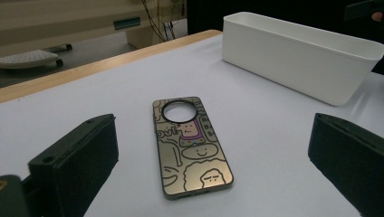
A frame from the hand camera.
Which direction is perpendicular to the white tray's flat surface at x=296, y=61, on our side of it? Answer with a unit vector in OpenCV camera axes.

x=-0.69, y=0.49, z=-0.54

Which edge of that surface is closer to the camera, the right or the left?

right

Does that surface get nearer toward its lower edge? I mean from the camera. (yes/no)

no

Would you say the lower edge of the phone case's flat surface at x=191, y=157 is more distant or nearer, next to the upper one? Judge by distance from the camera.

nearer

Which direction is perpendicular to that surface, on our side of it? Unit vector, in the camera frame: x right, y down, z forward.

x=0.03, y=-0.77, z=-0.63

